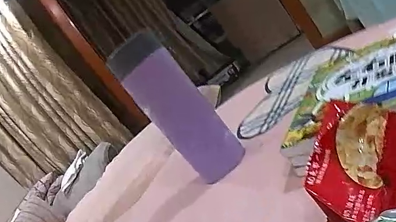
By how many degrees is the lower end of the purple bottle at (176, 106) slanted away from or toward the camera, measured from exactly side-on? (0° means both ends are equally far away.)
away from the camera by 6 degrees
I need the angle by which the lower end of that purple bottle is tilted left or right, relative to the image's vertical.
right by 40 degrees
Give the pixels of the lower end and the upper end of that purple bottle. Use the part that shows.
(230, 170) and (124, 42)
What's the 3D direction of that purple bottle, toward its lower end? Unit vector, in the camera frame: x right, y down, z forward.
[0.64, 0.76, 0.15]
